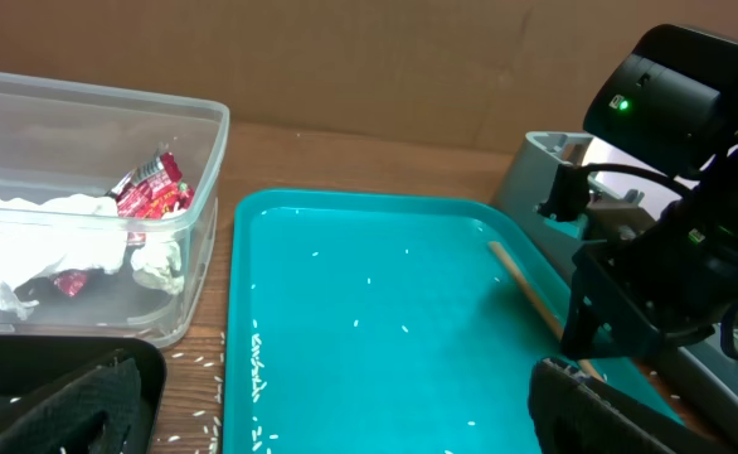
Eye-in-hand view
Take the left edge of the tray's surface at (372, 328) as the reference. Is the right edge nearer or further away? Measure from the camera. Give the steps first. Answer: Normal (right, down, forward): x=0.21, y=-0.80, z=-0.56
Result: Further away
